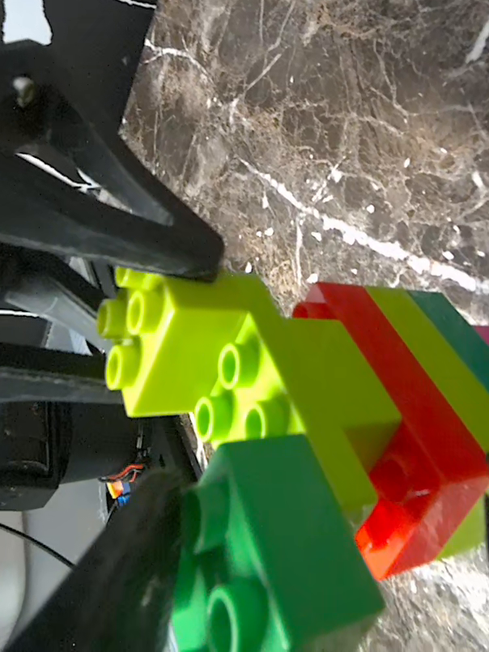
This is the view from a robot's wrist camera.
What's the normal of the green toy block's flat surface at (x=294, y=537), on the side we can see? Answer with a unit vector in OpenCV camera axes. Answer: (0.28, -0.76, -0.59)
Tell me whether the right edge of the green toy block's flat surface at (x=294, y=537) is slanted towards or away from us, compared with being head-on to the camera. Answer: Away.
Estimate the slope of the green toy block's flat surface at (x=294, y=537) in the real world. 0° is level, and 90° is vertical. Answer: 85 deg.
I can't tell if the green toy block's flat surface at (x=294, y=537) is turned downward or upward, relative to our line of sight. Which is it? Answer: Up.
